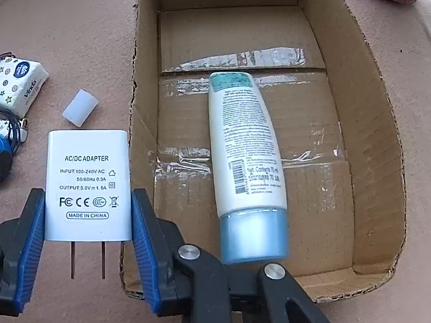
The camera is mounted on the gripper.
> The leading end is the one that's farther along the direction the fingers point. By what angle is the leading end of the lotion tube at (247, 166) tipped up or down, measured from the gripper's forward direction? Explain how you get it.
Ends: upper (227, 69); lower (255, 264)
Axis, lower to upper (right, down, forward): x=-0.10, y=-0.89, z=0.44
Fingers: x=-0.41, y=-0.38, z=0.83
Result: up by 41°
